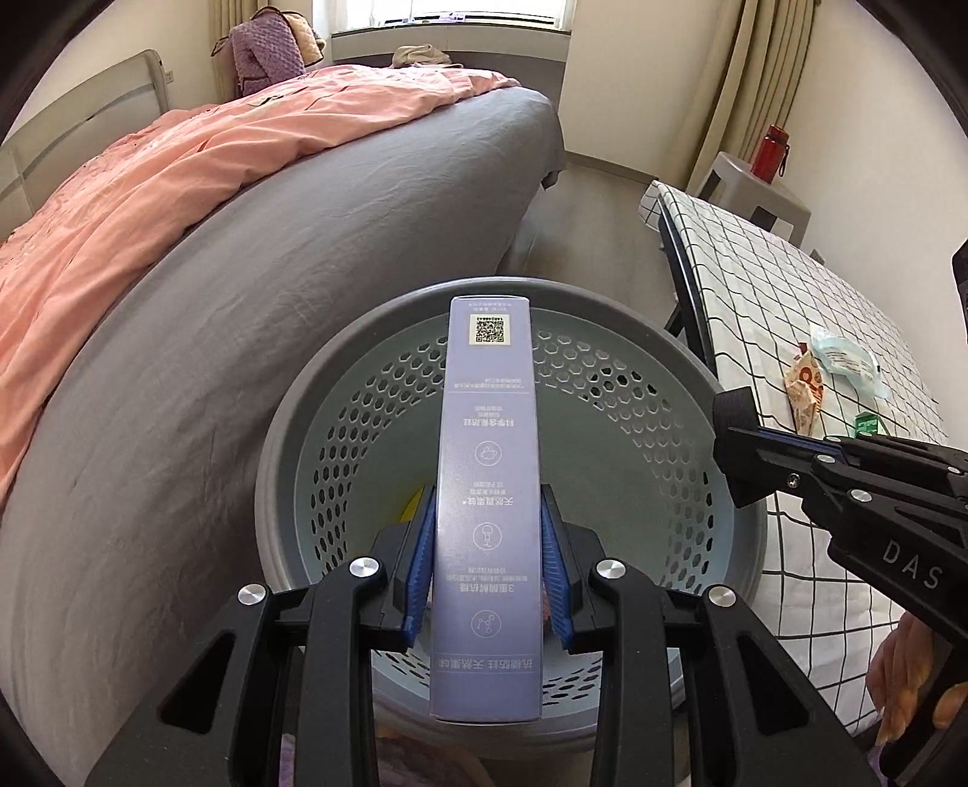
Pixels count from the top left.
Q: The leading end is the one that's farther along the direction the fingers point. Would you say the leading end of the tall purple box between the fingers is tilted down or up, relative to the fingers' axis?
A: up
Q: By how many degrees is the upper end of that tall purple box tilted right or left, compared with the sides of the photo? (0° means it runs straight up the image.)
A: 0°
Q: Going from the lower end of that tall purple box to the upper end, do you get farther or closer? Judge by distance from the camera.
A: farther
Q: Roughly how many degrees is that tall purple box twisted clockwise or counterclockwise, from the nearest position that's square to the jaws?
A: 0°
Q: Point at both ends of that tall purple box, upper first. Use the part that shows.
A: <487, 296> and <487, 723>
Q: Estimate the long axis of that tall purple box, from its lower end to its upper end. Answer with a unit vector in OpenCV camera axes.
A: [0.01, -0.85, 0.52]
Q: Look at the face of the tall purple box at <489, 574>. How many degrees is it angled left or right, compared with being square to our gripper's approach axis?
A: left by 2°
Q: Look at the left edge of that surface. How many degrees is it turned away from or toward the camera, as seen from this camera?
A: 0°
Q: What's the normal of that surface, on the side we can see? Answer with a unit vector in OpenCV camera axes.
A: [-0.02, -0.53, -0.85]
